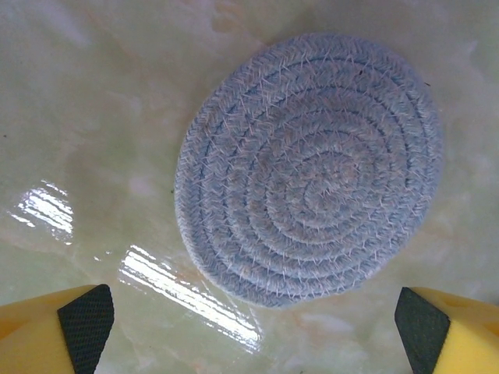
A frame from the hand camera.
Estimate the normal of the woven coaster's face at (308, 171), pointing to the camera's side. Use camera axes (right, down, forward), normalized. (0.20, 0.32, -0.93)
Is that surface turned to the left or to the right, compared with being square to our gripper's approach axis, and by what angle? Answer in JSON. {"direction": "right", "degrees": 13}
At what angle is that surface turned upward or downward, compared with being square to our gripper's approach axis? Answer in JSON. {"direction": "up", "degrees": 10}
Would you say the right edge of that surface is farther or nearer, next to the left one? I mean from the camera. Farther.
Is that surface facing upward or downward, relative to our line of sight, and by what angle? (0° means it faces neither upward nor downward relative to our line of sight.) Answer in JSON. {"direction": "down", "degrees": 17}
